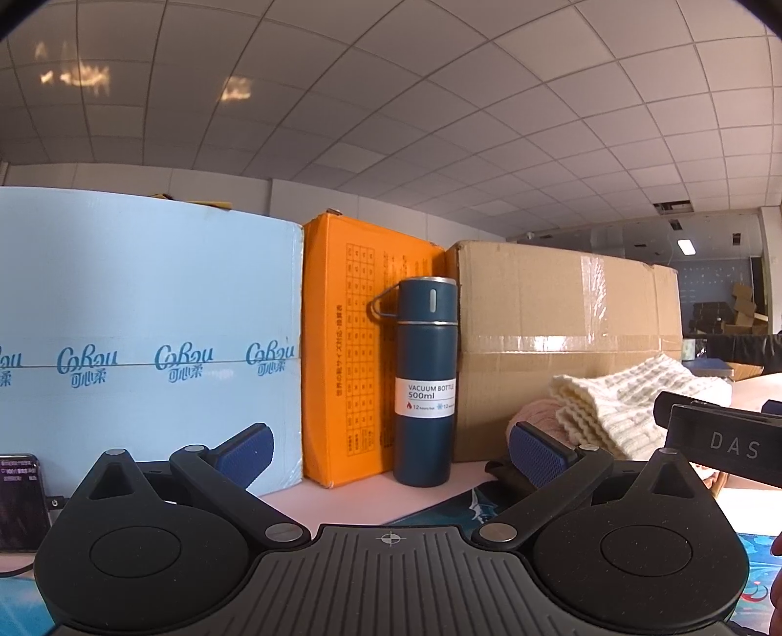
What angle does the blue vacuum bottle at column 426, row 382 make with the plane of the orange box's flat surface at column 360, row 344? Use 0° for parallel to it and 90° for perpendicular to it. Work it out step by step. Ends: upper column 425, row 277; lower column 425, row 487
Axis, lower to upper (right, down, forward): [-0.01, -1.00, 0.05]
Other normal: [0.70, -0.05, -0.71]
Result: 0 deg
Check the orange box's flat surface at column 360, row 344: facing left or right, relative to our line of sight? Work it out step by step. Normal (right, down, forward): [0.70, -0.05, -0.71]
Result: right
